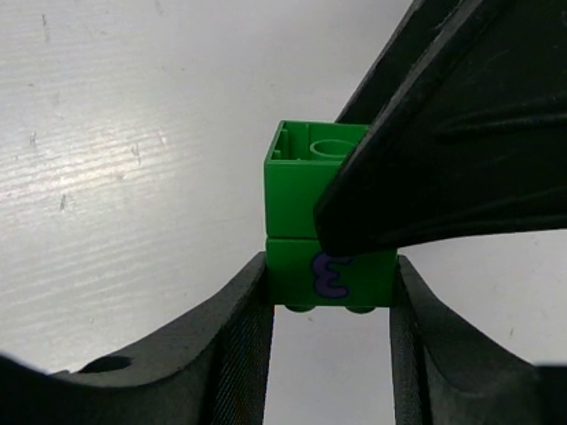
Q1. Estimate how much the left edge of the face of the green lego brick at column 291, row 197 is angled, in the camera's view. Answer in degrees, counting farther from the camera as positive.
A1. 5

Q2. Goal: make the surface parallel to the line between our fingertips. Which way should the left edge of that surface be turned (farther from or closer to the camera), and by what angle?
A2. Turn it 2 degrees farther from the camera

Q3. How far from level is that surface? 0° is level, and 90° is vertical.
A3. 33 degrees

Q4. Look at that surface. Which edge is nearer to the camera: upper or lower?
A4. Upper

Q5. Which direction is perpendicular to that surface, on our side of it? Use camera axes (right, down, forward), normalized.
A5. [-0.08, 0.51, -0.86]

